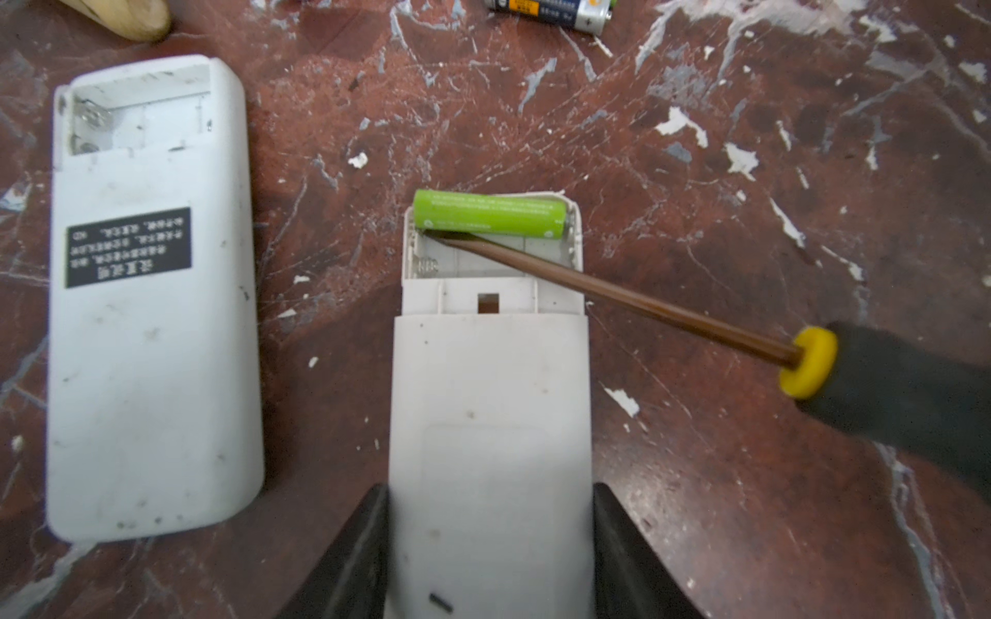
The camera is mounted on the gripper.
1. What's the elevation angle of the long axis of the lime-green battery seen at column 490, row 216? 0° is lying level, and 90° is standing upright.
2°.
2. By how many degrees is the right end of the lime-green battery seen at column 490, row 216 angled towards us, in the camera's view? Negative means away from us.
2
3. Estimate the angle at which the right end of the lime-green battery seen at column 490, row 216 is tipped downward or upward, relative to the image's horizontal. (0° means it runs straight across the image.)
Downward by 3°.
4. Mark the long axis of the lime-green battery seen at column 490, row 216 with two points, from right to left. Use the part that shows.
column 566, row 219 and column 413, row 212
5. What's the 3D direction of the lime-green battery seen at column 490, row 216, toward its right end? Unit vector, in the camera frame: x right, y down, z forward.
x=1.00, y=0.05, z=-0.01
